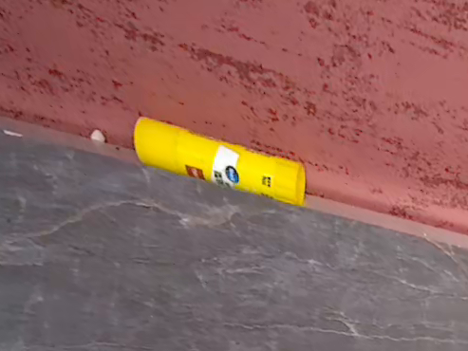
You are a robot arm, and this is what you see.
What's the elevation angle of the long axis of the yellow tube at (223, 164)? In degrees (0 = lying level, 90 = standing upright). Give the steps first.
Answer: Ends: right (304, 188); left (133, 137)
Axis, left to right (right, down, forward): x=0.94, y=0.15, z=-0.29
Up: x=-0.06, y=-0.81, z=-0.58
Result: 1°.
